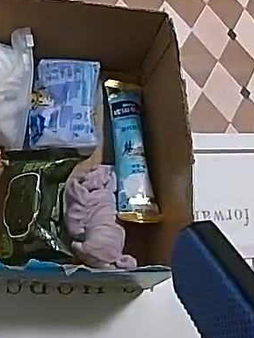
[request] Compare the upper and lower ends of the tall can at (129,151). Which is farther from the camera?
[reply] The upper end.
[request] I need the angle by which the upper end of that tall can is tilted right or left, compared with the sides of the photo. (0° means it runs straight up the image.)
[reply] 7° left.
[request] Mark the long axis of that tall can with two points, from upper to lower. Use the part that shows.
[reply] (119,76) and (137,225)
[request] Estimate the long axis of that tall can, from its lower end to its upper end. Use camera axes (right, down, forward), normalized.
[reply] [-0.10, -0.83, 0.55]
